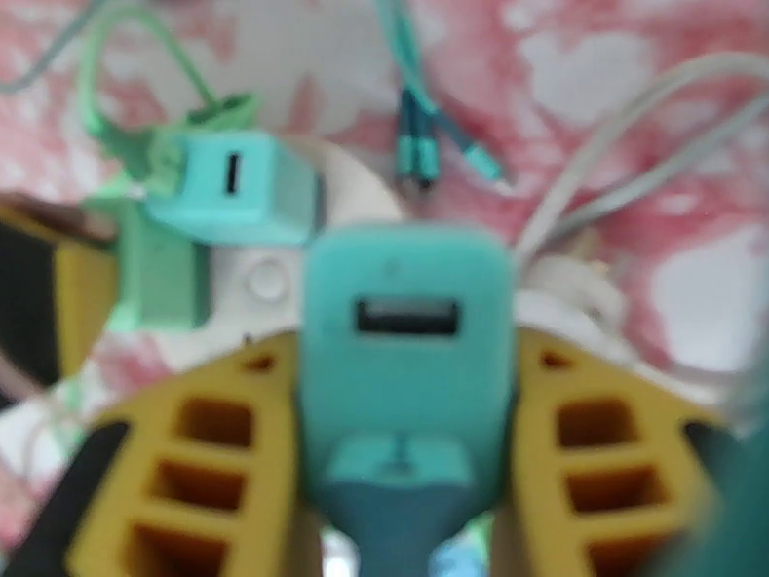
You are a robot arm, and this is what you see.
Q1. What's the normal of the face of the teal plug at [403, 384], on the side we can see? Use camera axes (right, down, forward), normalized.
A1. [-0.09, 0.10, -0.99]

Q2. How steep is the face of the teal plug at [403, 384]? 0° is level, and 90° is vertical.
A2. 7°

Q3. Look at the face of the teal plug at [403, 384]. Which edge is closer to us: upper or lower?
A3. the upper edge

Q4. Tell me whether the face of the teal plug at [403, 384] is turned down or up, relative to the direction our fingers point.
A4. up

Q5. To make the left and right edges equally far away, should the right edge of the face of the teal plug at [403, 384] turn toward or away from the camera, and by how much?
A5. turn it 3° away from the camera

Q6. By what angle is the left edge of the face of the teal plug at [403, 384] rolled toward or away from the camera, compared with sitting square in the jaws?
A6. 2° away from the camera

